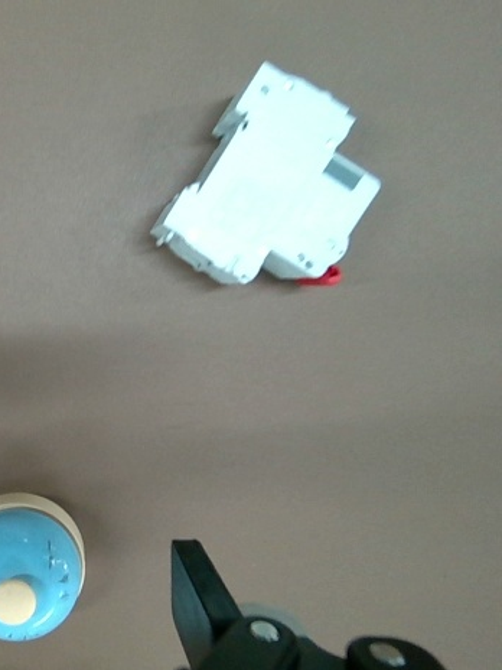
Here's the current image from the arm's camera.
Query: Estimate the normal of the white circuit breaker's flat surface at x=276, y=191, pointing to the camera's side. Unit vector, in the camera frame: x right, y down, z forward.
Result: [0.32, 0.08, -0.94]
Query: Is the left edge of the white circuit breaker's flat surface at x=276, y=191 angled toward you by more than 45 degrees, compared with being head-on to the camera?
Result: No
